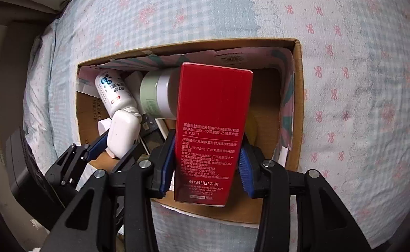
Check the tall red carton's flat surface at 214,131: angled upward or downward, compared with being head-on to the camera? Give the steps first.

Normal (right, down, forward): (-0.03, 0.28, -0.96)
Result: downward

